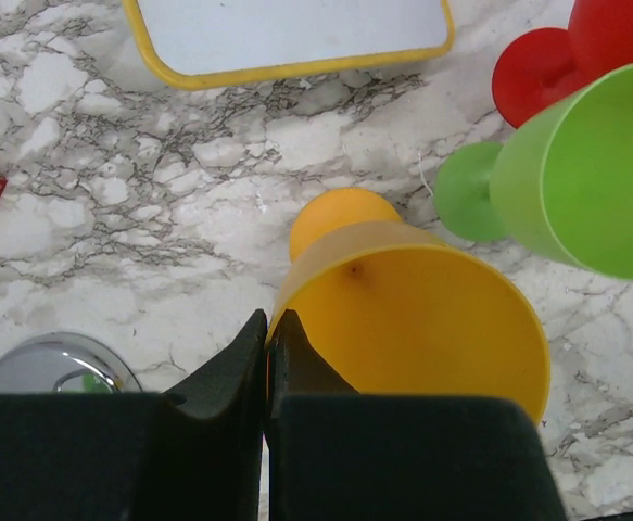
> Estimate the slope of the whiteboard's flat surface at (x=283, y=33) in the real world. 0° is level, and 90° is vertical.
34 degrees
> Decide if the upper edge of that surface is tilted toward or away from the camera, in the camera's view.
away
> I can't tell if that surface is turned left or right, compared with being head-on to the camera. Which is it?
right
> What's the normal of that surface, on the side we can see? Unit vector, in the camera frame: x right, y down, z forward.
x=0.52, y=-0.10, z=-0.85
